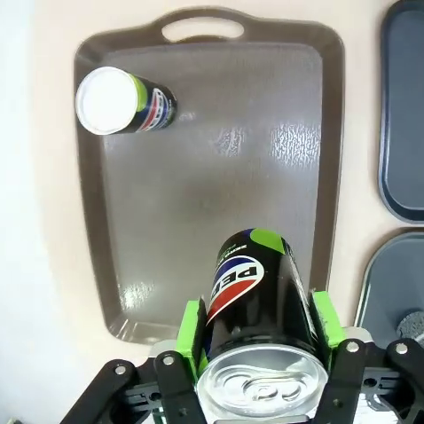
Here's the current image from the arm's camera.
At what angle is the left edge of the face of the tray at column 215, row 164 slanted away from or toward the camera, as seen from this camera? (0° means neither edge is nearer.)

7° away

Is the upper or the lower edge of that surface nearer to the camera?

upper

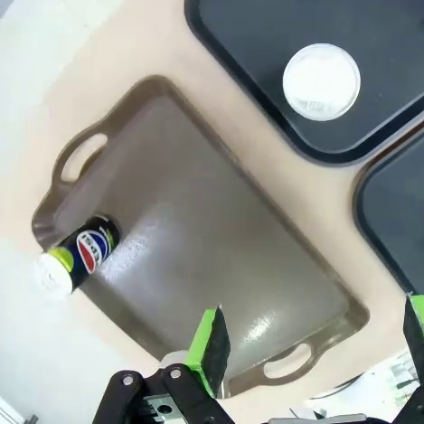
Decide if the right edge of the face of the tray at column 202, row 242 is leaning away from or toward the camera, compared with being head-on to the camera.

toward

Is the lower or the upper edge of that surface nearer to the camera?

upper

